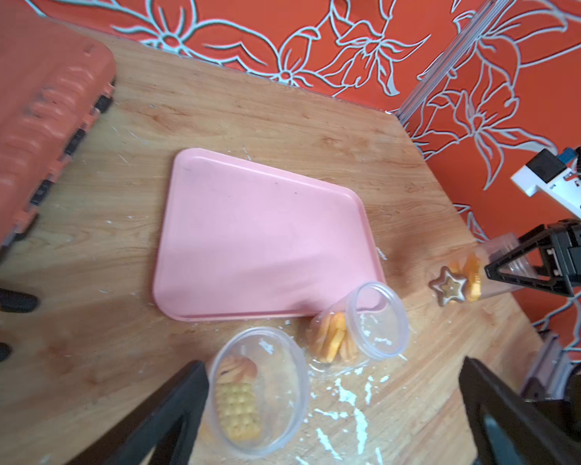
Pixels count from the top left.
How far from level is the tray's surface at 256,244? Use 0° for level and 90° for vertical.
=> 0°
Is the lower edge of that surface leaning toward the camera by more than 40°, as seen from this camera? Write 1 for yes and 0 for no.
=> 0
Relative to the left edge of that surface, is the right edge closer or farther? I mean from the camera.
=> farther
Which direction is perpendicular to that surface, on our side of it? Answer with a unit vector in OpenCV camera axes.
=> (0.40, -0.51, -0.76)
